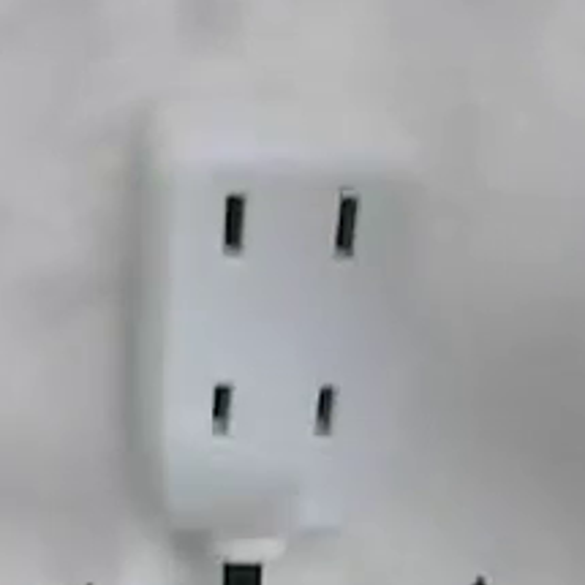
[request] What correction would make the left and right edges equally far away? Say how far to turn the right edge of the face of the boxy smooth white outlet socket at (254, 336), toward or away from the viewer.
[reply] Turn it 7° toward the viewer
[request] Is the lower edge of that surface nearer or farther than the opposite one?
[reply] Farther
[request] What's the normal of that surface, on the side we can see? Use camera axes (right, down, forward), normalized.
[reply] x=0.14, y=0.38, z=-0.92
